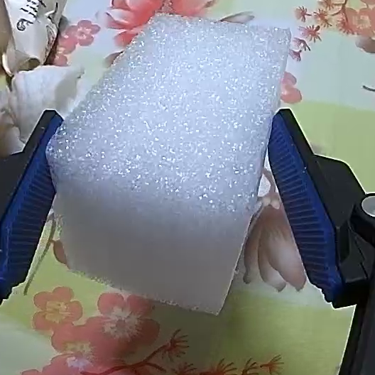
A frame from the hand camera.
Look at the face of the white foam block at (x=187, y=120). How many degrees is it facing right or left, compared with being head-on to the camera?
6° right.
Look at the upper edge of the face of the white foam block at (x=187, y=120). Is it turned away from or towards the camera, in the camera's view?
Away.
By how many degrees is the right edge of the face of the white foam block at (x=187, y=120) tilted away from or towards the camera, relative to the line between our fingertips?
2° away.
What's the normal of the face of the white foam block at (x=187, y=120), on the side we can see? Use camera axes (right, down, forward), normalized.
x=0.07, y=-0.60, z=-0.80
